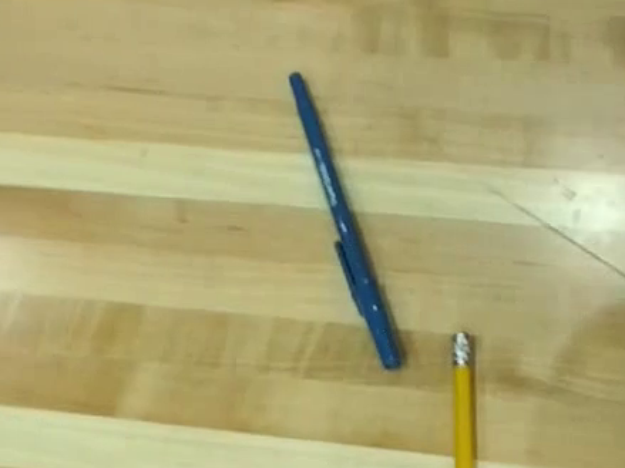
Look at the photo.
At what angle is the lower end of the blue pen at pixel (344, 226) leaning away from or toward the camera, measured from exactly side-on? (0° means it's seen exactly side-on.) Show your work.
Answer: Ends: lower (391, 370); upper (294, 73)
Axis, upper to lower (right, down, forward): (0.25, 0.82, -0.51)
Result: 31° toward.
